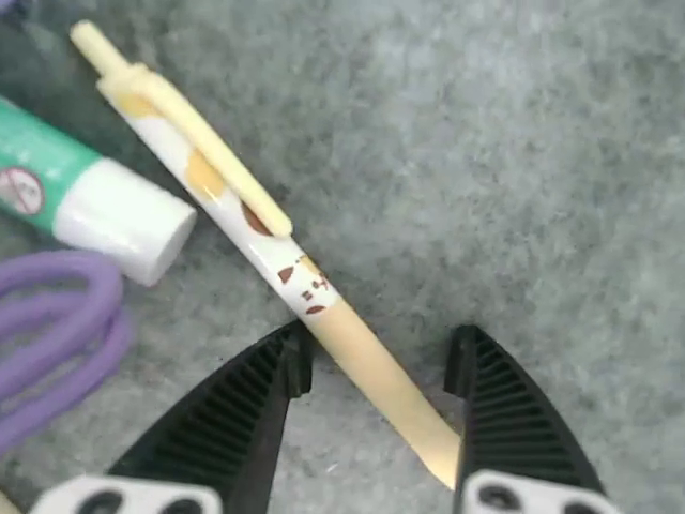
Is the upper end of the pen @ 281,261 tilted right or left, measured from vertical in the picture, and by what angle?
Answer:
40 degrees left
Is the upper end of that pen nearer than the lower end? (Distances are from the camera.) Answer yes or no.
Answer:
yes
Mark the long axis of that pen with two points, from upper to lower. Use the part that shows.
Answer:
80,21 and 463,479
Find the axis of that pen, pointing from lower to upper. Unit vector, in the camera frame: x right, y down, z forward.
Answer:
(-0.62, -0.77, -0.18)
